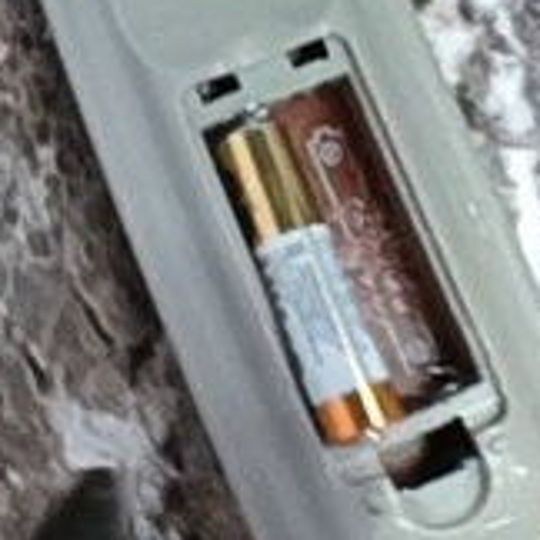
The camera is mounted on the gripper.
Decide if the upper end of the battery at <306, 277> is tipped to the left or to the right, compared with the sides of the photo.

to the left

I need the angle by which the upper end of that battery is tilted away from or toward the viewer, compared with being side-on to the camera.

2° away from the viewer

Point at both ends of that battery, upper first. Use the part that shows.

<243, 117> and <371, 436>

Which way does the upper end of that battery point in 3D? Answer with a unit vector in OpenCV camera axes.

[-0.36, -0.93, 0.04]

